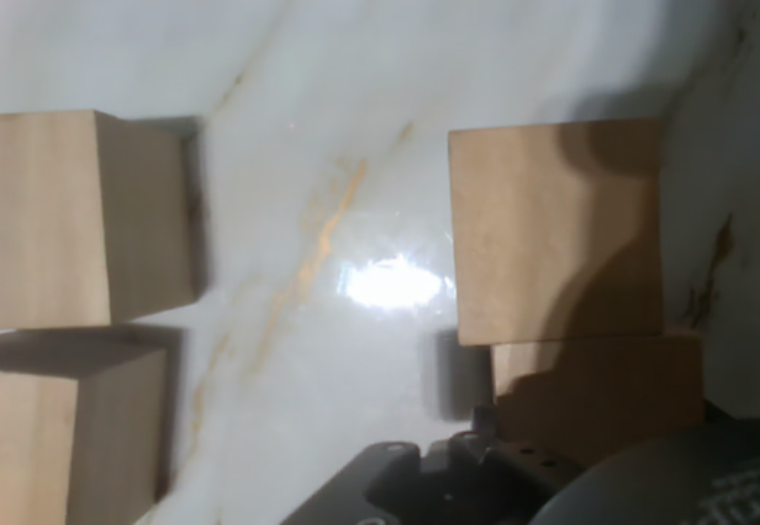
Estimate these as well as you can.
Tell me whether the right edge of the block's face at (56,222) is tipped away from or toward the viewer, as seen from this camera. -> toward the viewer
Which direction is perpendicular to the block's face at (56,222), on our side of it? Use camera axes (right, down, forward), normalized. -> (-0.13, 0.06, -0.99)
